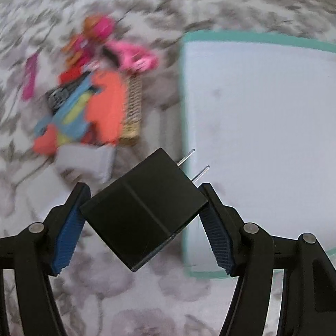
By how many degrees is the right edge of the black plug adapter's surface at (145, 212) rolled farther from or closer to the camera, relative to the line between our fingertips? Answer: 4 deg farther
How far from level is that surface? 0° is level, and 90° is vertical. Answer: 16 deg
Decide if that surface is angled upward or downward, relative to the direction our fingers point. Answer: Up
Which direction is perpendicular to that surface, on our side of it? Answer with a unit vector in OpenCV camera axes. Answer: x=0.20, y=-0.22, z=-0.95
